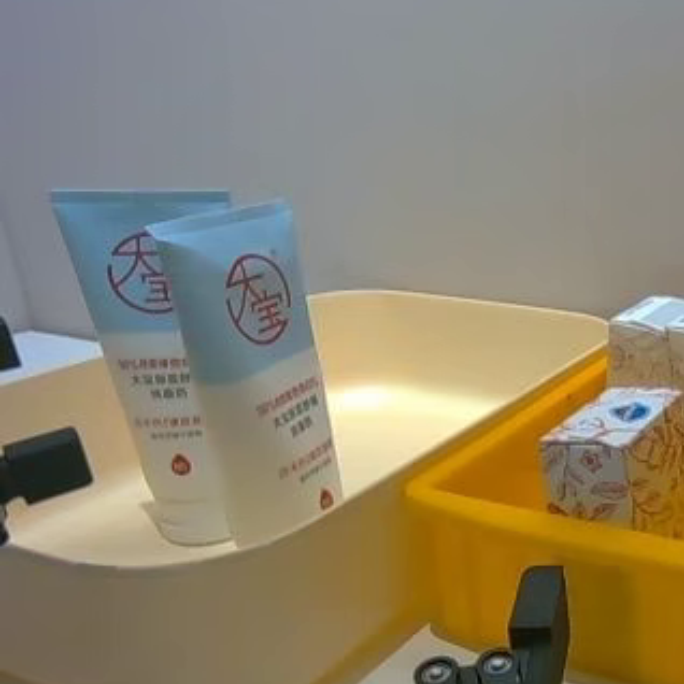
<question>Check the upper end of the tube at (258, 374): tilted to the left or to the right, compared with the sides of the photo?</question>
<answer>To the left.</answer>
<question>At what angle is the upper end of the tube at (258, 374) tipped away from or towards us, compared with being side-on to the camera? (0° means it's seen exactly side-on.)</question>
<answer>Towards us by 9°.</answer>
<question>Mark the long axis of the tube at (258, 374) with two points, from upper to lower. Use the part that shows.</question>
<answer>(223, 205) and (292, 535)</answer>
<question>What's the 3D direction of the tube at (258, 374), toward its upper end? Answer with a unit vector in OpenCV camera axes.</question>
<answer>x=-0.15, y=-0.98, z=-0.14</answer>
